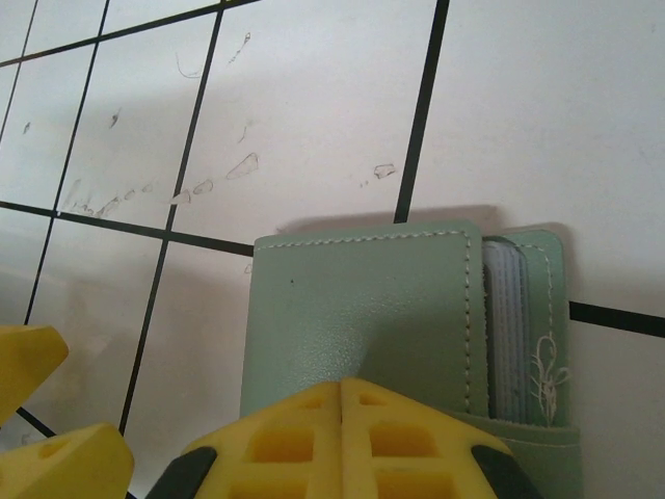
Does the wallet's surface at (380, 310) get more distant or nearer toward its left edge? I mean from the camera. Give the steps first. Normal (right, down, forward): (-0.51, -0.14, -0.85)
Result: more distant
